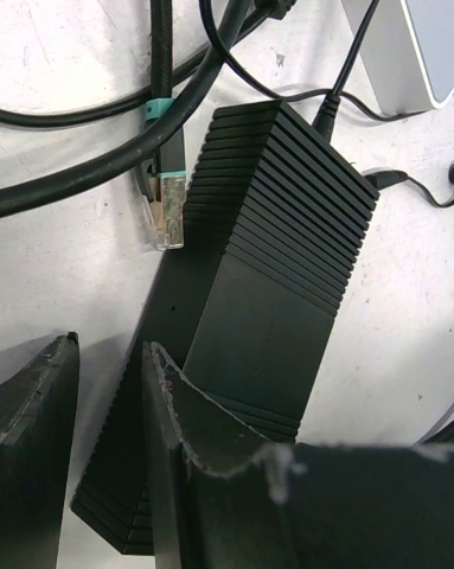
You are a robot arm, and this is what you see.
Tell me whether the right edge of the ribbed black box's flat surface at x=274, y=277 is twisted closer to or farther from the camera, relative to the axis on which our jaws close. farther
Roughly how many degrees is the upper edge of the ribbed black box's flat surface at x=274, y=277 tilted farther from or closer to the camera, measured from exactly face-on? 10 deg closer
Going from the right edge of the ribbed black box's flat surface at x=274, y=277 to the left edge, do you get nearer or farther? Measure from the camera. nearer
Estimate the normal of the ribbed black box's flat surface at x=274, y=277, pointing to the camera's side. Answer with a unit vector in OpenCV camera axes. x=0.70, y=0.12, z=-0.70
